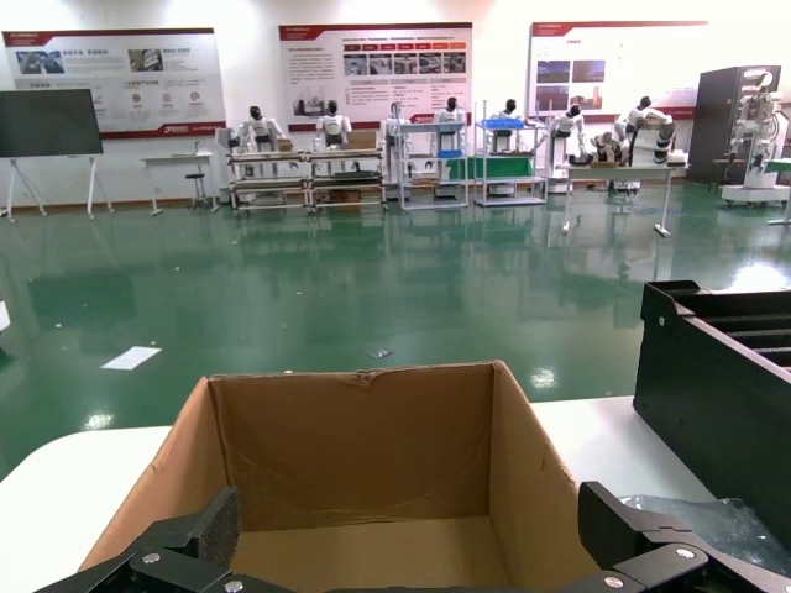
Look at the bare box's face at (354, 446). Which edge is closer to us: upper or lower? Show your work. Normal (right, down, forward): [0.05, 0.32, -0.95]
Result: upper
